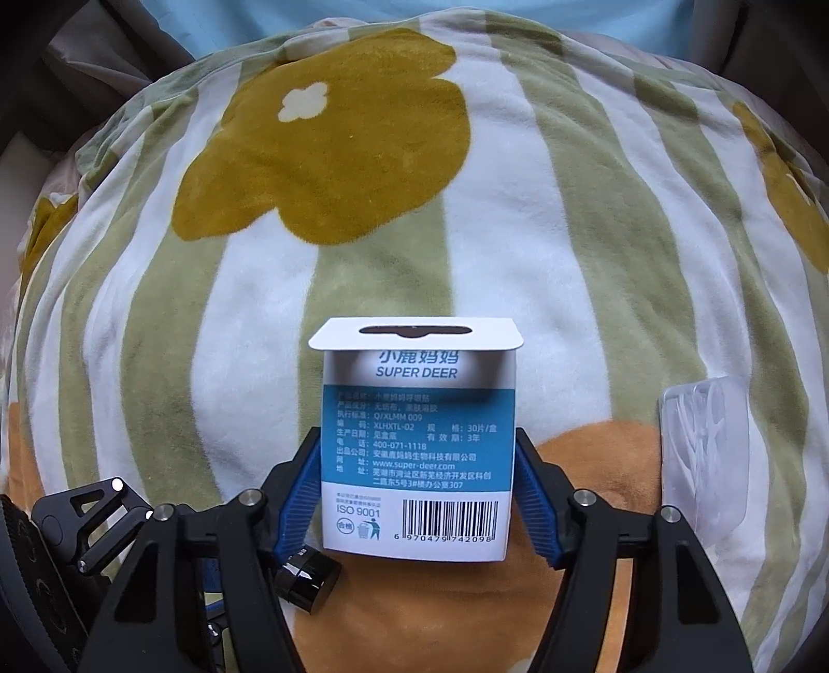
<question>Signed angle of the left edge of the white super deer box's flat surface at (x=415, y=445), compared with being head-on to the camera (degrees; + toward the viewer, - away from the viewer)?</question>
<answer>-5</answer>
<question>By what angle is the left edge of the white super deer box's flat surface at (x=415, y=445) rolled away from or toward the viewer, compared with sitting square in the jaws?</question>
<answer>6 deg away</answer>
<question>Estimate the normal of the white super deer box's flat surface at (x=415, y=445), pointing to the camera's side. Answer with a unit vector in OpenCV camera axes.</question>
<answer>(-0.10, -0.21, -0.97)</answer>
